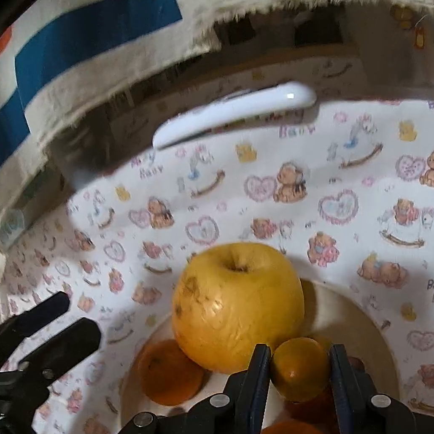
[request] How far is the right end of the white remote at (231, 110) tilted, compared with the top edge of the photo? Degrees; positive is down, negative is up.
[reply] -17
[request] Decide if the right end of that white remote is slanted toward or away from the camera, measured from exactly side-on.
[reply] toward
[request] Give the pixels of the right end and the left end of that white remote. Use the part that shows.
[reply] (315, 92) and (151, 141)
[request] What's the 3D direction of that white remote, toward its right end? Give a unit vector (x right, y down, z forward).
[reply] x=0.84, y=-0.12, z=-0.52
